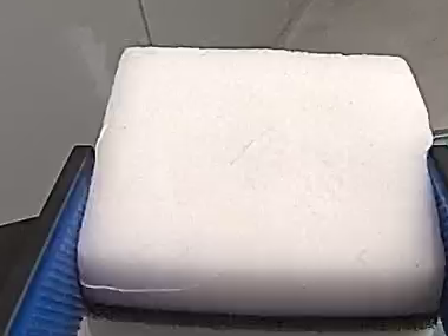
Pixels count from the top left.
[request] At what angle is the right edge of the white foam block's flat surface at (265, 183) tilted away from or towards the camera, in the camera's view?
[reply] away by 3°
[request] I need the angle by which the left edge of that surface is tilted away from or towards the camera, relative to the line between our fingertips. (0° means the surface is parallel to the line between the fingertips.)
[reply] towards by 1°
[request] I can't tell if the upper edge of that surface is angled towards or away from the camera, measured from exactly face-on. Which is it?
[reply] away
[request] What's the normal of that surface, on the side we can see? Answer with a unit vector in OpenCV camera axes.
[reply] [0.00, -0.67, -0.74]
